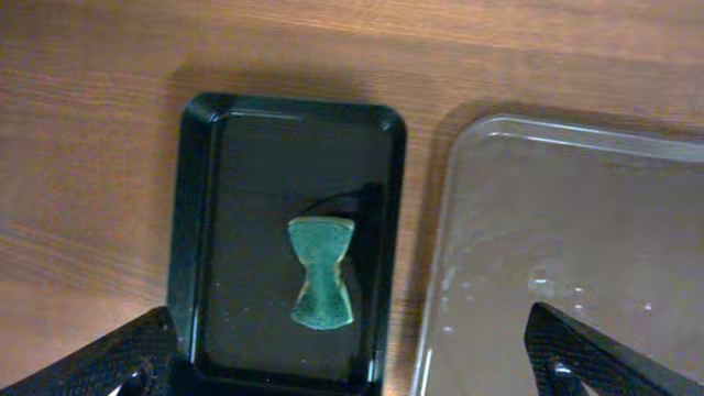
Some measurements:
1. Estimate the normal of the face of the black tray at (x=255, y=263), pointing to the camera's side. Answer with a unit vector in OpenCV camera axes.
[-0.06, 0.01, -1.00]
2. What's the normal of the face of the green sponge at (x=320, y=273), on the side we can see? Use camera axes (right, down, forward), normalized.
[-0.02, 0.01, -1.00]
